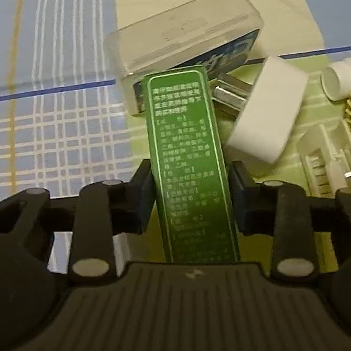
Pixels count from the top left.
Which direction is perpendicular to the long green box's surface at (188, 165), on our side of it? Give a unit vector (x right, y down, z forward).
(-0.06, -0.15, -0.99)
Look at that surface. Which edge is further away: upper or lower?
The upper edge.
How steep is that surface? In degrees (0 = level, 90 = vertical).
6 degrees.
